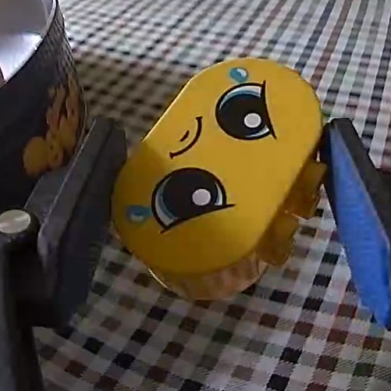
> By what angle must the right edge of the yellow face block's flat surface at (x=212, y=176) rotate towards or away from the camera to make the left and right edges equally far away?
turn it away from the camera by 8 degrees
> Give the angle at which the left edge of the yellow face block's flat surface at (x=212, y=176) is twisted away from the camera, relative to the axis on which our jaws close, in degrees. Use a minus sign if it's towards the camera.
6
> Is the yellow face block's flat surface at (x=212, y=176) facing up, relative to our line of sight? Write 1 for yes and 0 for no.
1
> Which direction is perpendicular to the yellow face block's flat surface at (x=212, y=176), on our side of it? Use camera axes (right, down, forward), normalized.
(-0.15, -0.47, -0.87)
